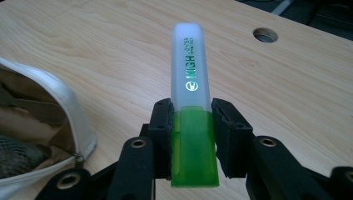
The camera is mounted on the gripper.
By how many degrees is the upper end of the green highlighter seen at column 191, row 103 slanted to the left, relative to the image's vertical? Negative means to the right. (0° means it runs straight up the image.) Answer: 3
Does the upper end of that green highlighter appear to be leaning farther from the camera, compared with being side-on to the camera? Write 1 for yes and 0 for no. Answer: 1
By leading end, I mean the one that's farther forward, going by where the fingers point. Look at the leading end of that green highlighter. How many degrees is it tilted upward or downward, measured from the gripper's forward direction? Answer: 44° up
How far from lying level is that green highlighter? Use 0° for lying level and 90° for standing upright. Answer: 6°
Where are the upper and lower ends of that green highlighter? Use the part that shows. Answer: column 186, row 22 and column 196, row 186
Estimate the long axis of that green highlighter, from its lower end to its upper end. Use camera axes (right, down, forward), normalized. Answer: [-0.02, -0.88, 0.47]
